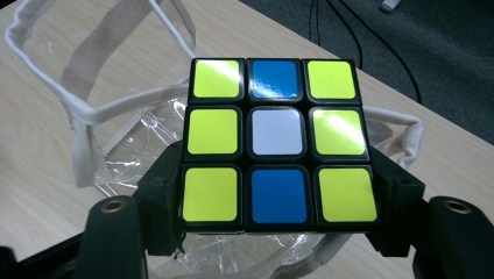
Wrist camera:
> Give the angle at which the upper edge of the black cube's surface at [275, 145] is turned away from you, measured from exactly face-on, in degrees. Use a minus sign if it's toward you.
21
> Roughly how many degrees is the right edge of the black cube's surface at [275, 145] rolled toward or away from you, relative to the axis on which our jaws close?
1° toward
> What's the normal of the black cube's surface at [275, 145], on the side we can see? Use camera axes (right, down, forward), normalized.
x=-0.01, y=-0.38, z=-0.93
